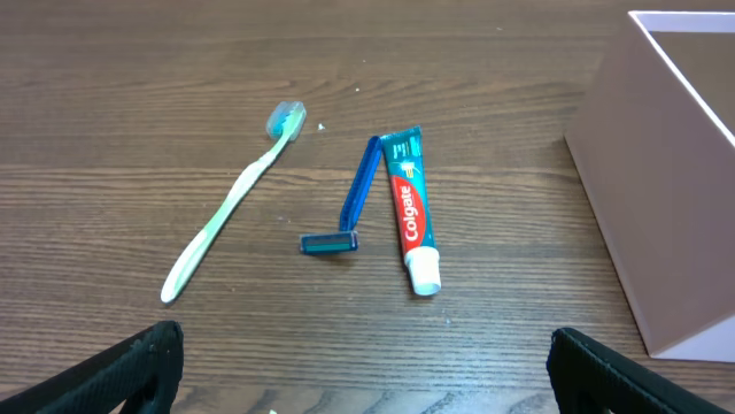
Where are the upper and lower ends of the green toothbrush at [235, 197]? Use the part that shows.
[304, 105] and [159, 300]
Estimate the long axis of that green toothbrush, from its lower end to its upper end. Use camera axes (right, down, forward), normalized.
x=0.36, y=-0.75, z=0.55
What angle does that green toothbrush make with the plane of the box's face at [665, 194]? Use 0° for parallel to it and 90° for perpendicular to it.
17°
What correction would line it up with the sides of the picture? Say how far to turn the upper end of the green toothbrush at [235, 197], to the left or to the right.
turn it left by 37°
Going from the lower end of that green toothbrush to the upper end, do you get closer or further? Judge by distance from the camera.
further
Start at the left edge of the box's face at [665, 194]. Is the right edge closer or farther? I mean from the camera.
closer
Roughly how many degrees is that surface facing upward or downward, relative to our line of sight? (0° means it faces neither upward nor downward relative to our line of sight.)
up by 5°
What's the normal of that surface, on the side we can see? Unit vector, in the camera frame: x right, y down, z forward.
x=-1.00, y=-0.04, z=0.06
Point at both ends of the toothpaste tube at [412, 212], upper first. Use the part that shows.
[398, 129] and [426, 295]
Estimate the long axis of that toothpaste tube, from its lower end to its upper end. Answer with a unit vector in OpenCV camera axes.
x=-0.05, y=-0.77, z=0.64
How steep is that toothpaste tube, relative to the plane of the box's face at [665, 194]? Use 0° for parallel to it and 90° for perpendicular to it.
7°
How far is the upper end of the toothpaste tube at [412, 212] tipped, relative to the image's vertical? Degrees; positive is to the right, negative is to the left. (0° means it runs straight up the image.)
-9
